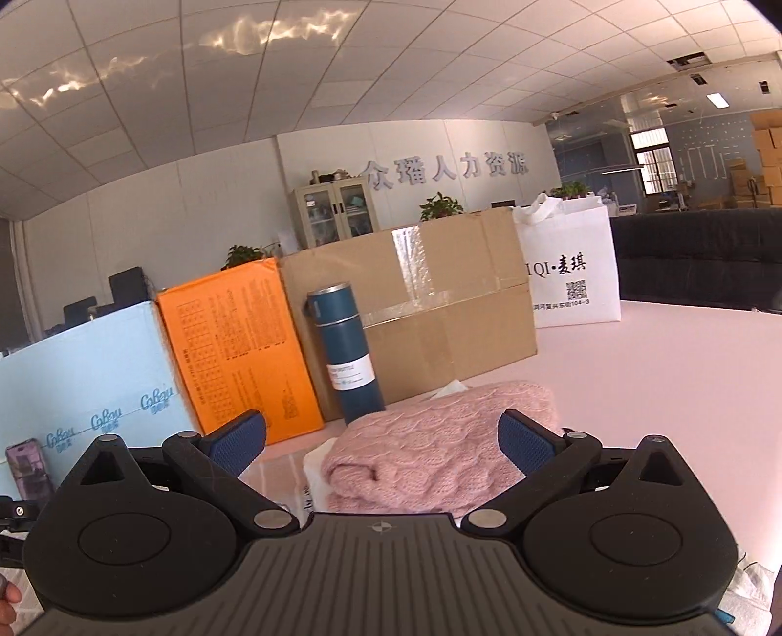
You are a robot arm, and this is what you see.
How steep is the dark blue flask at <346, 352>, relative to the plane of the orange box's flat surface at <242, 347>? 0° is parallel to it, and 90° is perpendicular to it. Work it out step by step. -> Ends: upper <329, 286>; lower <363, 418>
Axis, lower to upper (right, down, forward): x=-0.22, y=-0.96, z=-0.19
Other normal: x=0.27, y=0.10, z=-0.96
Result: 2 degrees
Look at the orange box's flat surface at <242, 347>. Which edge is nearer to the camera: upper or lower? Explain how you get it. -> Normal (right, down, forward): x=0.27, y=0.10, z=-0.96
Result: the upper edge
